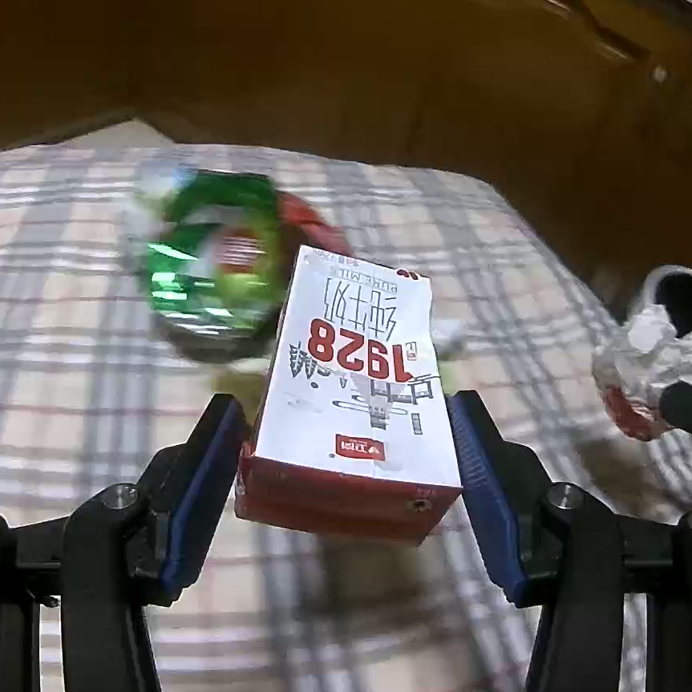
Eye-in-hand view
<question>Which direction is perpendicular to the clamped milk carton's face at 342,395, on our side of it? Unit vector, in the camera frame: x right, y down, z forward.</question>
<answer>x=0.27, y=-0.68, z=-0.68</answer>
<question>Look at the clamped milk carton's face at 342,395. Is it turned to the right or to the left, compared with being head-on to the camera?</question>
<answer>to the right</answer>
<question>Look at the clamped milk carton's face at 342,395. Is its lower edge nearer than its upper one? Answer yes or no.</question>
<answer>yes</answer>
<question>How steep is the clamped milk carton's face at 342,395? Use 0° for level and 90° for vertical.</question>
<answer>6 degrees</answer>
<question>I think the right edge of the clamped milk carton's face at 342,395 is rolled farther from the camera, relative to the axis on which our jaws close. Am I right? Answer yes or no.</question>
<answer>yes</answer>
